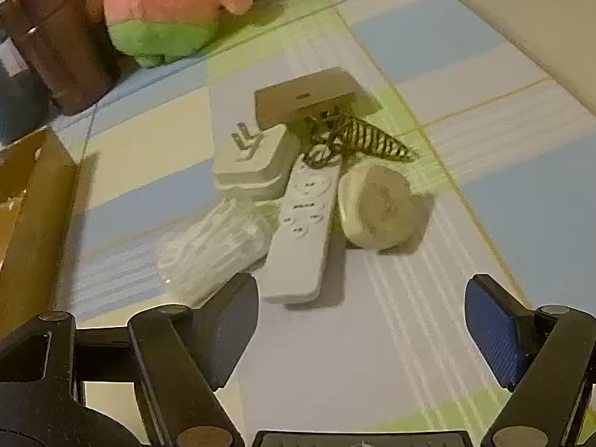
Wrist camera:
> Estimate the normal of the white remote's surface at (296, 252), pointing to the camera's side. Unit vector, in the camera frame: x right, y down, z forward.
x=-0.36, y=-0.67, z=-0.65
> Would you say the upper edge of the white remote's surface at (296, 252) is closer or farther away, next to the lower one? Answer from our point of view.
Farther away
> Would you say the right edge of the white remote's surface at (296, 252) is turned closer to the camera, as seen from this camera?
Yes
